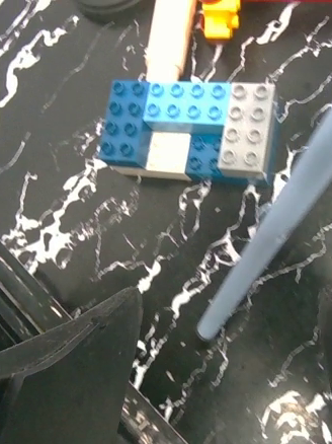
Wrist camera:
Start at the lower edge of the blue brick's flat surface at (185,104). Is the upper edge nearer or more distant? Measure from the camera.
More distant
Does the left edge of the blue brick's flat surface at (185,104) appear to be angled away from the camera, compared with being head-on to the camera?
Yes
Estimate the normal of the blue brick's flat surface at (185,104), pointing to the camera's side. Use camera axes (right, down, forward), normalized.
[-0.39, -0.15, -0.91]
